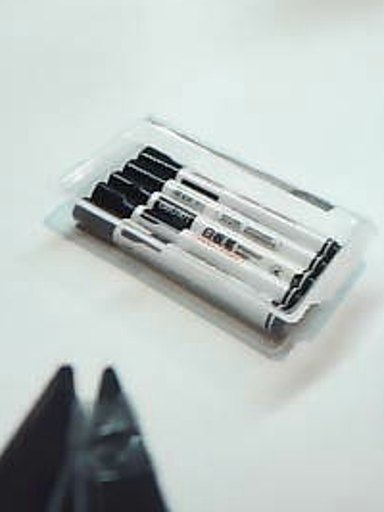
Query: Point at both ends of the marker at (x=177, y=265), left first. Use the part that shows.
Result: (x=73, y=208) and (x=285, y=324)
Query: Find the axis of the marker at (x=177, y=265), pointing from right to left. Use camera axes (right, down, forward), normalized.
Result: x=-0.82, y=-0.43, z=0.37
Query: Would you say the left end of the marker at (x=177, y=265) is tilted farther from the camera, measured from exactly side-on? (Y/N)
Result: Y
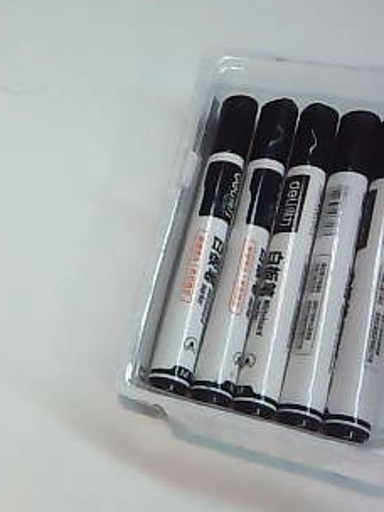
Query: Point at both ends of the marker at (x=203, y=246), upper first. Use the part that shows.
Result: (x=244, y=95) and (x=165, y=390)
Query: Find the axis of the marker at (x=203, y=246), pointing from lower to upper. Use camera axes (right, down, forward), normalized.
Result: x=0.21, y=-0.87, z=0.45
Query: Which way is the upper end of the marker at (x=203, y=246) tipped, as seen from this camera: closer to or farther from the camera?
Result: Farther.
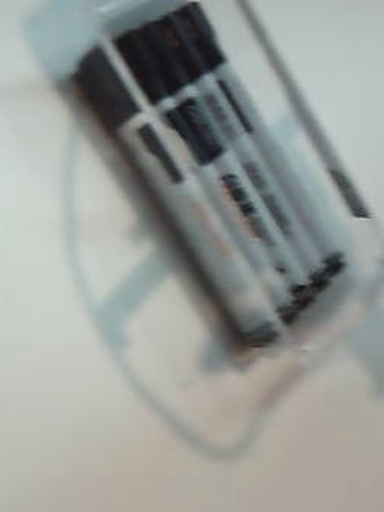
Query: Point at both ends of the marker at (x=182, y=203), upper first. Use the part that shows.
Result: (x=86, y=55) and (x=273, y=342)
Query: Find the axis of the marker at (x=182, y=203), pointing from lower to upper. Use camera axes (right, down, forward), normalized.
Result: x=-0.55, y=-0.83, z=-0.09
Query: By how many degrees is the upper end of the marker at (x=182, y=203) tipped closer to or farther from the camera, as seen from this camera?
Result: Closer by 2°.
